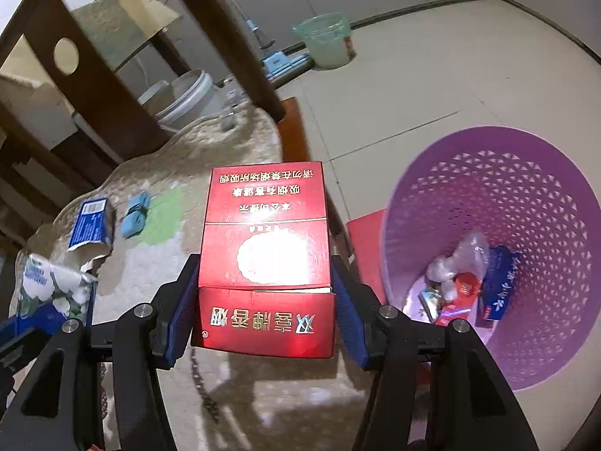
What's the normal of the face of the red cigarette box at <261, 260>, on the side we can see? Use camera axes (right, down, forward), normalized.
[-0.05, -0.37, -0.93]
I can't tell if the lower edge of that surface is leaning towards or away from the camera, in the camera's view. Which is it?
Towards.
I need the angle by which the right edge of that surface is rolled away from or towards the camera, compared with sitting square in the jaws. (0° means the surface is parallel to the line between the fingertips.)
Towards by 10°.
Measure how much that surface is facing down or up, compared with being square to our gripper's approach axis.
Up by 44°.
